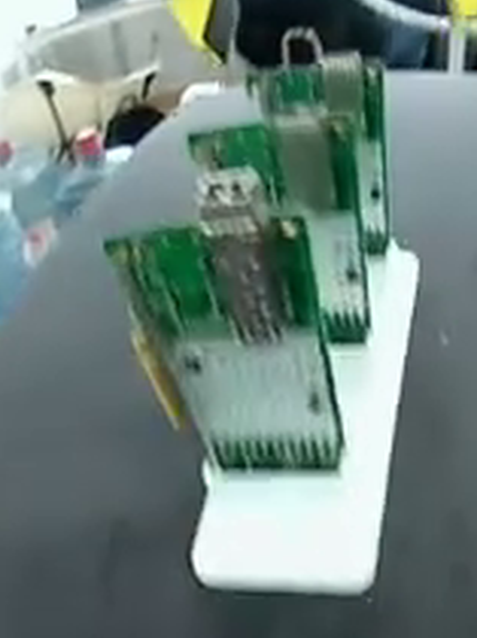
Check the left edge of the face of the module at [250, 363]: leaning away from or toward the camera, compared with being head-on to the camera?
Away from the camera

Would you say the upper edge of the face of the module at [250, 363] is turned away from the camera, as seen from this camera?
Nope

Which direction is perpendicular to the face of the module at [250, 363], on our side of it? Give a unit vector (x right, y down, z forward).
(-0.18, 0.62, -0.77)

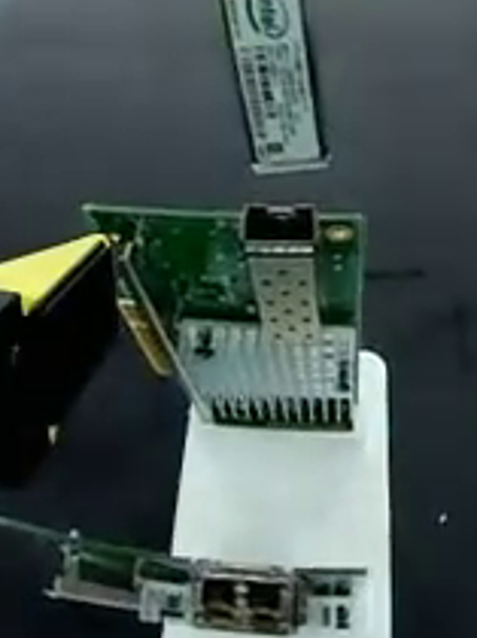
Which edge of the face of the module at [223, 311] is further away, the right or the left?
The left edge

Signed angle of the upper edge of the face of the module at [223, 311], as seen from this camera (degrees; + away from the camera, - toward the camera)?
-55

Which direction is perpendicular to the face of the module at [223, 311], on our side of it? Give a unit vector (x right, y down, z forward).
(-0.11, 0.82, -0.57)

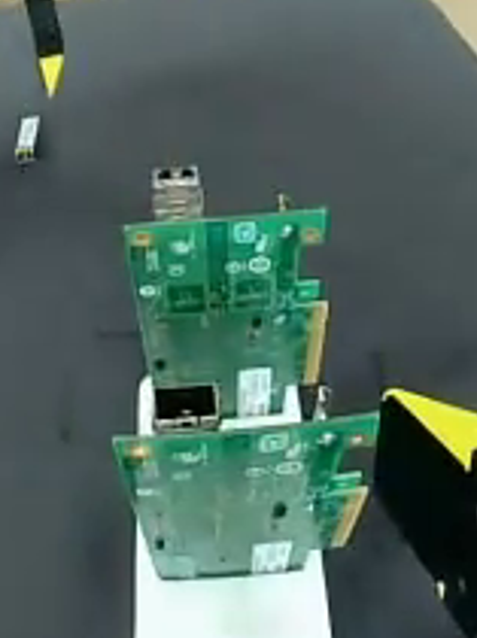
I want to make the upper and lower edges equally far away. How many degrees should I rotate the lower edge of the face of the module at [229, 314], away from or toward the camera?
Turn it 51 deg toward the camera

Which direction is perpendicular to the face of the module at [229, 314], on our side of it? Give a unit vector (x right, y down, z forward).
(0.12, 0.78, -0.62)

